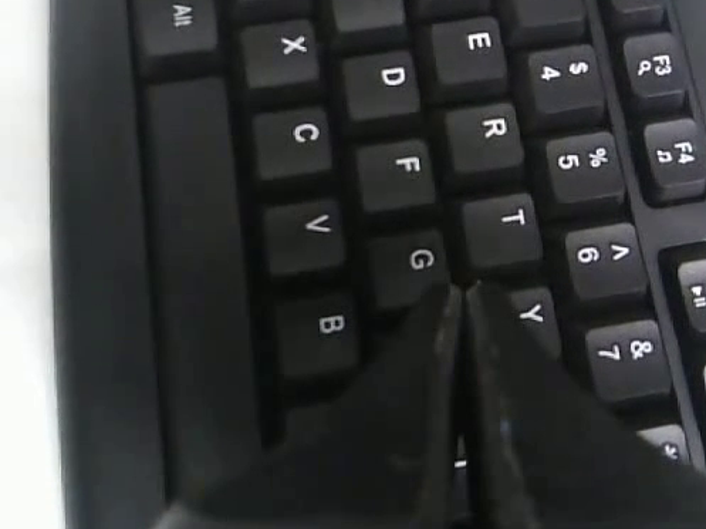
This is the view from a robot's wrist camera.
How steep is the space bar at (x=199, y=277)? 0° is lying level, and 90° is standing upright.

0°.

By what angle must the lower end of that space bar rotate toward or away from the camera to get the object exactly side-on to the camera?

Turn it away from the camera by 7°.

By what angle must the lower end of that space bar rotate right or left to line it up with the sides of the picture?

Turn it left by 5°.

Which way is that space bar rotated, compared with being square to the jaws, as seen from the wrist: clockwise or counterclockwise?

Counterclockwise.

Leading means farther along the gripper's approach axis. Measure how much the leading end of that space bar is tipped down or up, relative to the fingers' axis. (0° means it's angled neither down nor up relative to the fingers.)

Up by 58°.

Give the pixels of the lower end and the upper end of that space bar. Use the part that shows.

(x=217, y=487) and (x=182, y=79)

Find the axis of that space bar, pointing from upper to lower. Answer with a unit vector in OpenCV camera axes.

(0.14, 0.99, -0.10)

